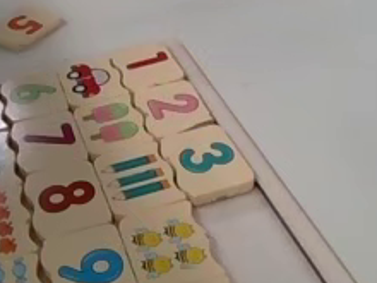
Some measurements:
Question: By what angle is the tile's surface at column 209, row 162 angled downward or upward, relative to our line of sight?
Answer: up by 47 degrees

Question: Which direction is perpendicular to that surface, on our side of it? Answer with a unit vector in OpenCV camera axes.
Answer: x=-0.05, y=-0.75, z=-0.66

